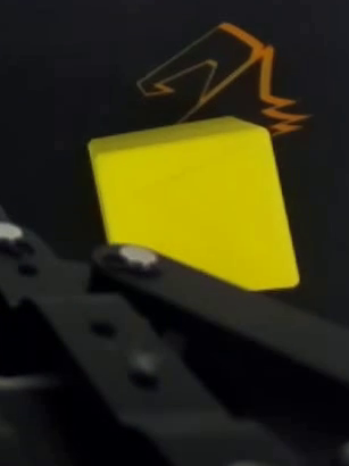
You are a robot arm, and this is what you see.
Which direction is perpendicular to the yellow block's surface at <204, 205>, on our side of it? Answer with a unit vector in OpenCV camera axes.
x=0.14, y=0.22, z=-0.96
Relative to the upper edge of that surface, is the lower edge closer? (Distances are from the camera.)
no
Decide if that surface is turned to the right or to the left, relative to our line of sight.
to the right
